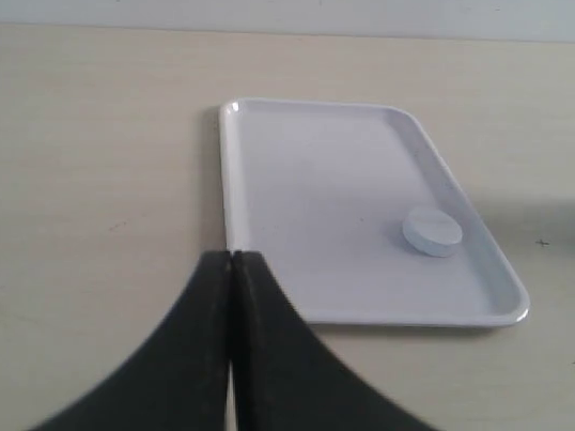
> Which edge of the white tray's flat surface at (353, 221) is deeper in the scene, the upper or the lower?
The upper edge.
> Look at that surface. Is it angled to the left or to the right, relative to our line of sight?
To the right.
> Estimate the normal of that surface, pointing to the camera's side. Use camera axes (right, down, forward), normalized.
[0.17, -0.74, -0.65]
